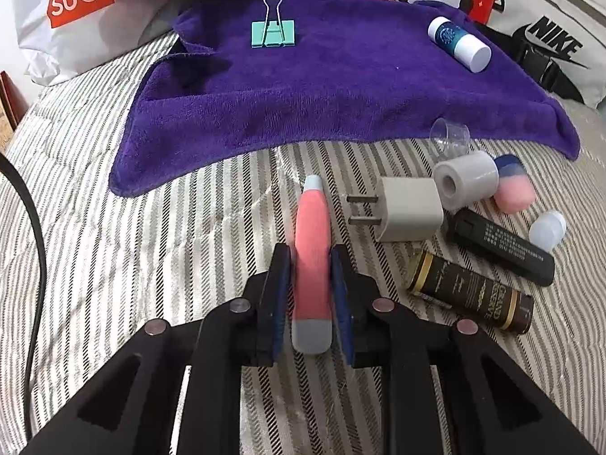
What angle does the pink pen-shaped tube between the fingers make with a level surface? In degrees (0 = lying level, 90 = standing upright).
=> 4°
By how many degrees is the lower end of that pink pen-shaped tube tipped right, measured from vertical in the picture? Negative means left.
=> -1
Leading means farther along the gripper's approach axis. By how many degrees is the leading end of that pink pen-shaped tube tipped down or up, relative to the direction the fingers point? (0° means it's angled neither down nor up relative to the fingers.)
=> Up by 43°
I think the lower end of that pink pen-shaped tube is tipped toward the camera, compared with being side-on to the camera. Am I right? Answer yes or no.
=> Yes
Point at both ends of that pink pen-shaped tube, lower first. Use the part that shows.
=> [311, 355] and [313, 175]
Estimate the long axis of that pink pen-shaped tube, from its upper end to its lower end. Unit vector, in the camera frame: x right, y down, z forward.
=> x=-0.02, y=0.92, z=-0.38
